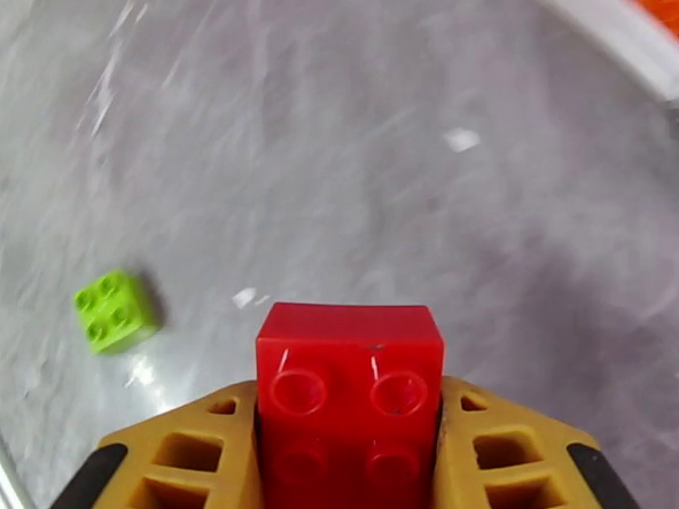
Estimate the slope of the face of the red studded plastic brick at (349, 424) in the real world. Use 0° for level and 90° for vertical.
19 degrees

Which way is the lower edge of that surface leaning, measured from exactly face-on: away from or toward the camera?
away

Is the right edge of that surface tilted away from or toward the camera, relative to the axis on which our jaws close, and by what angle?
away by 1 degree

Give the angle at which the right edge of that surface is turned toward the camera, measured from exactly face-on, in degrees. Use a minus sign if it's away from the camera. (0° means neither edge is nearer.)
-2

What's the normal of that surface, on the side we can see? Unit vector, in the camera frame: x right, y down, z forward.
x=0.01, y=0.08, z=-1.00

